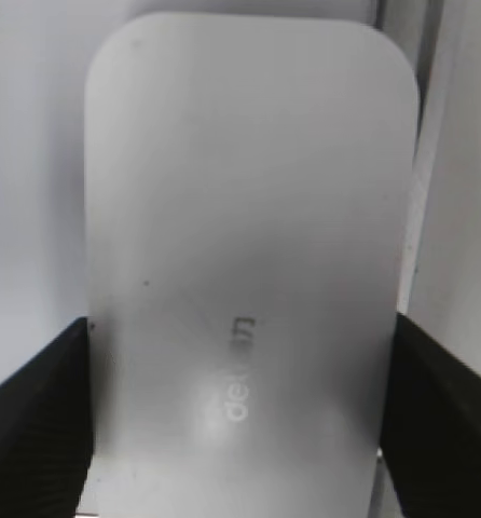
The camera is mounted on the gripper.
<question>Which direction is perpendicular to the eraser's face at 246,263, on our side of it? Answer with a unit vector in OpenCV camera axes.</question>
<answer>(0.02, 0.21, -0.98)</answer>
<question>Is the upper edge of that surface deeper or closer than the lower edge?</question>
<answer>Closer</answer>
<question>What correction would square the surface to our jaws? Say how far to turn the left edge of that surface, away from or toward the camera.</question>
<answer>0 deg</answer>
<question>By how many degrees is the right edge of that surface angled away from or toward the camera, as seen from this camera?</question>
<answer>2 deg away from the camera</answer>
